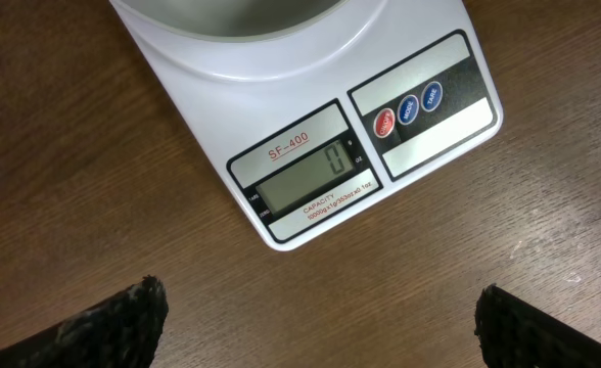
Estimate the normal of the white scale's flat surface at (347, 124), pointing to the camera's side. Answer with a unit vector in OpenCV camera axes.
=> [0.04, 0.26, -0.96]
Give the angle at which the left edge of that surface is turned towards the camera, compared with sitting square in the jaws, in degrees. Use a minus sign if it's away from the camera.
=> 7
